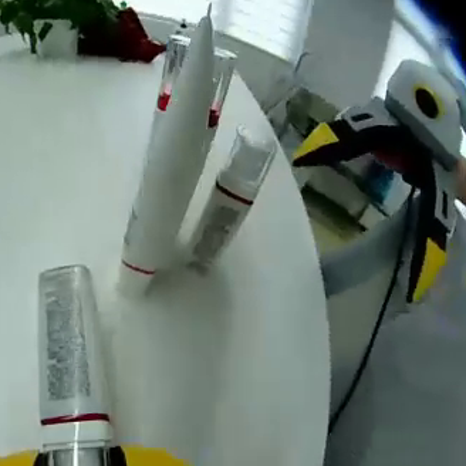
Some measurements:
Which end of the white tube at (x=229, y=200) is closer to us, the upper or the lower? upper
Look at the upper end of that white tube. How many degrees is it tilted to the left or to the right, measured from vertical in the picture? 27 degrees right
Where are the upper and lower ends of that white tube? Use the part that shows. (x=262, y=132) and (x=192, y=267)
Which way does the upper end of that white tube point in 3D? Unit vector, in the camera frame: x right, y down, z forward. [0.47, -0.72, -0.51]
